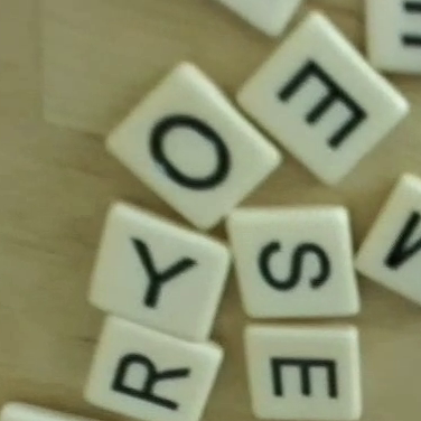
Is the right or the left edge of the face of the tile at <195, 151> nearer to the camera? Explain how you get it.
Normal (right, down, forward): (-0.26, 0.28, -0.92)
Result: the right edge
